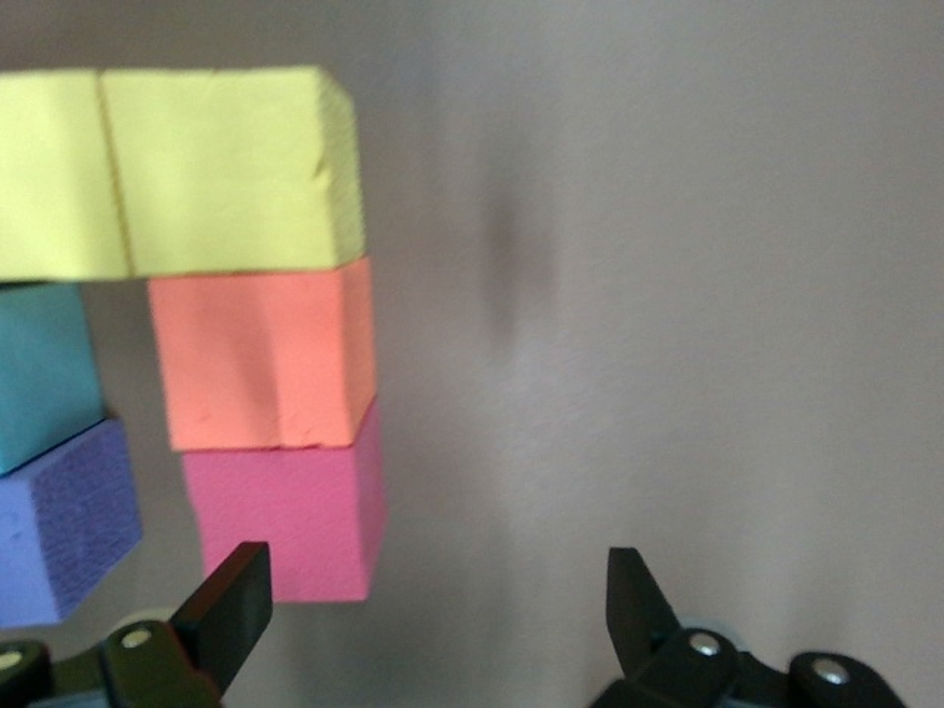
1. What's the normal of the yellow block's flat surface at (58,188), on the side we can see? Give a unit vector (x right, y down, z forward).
(0.03, 0.25, -0.97)
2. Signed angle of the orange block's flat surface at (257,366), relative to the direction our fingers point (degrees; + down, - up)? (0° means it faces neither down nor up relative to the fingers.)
9
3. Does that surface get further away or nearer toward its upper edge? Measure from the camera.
Nearer
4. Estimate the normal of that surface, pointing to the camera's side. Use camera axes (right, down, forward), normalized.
(0.00, 0.24, -0.97)
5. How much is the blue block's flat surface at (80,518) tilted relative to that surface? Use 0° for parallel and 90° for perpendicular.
90°
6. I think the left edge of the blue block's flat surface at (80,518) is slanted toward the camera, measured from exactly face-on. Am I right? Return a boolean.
True
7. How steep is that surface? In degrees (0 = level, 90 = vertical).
89°
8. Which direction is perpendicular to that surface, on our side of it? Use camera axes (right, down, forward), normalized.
(1.00, -0.02, 0.00)
